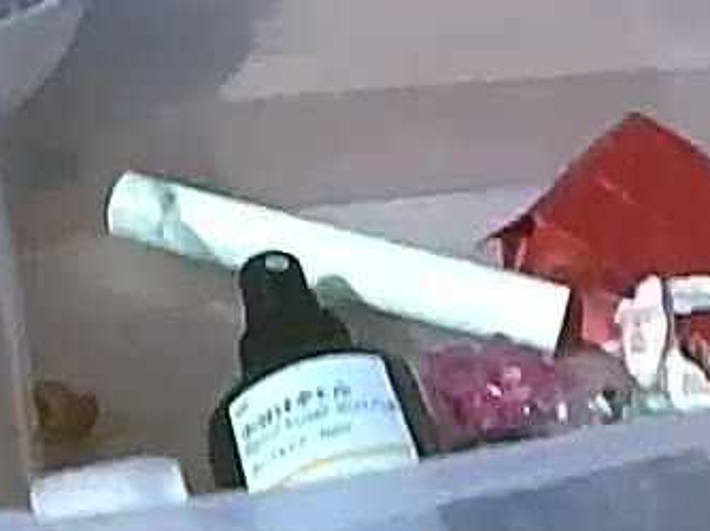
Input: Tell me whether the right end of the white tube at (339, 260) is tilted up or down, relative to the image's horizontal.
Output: down
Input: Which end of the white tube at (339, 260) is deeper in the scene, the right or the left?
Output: left
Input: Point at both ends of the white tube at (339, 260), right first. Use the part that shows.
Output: (568, 323) and (110, 195)
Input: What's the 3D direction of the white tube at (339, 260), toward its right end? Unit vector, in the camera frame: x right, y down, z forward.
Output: x=0.95, y=0.27, z=-0.14
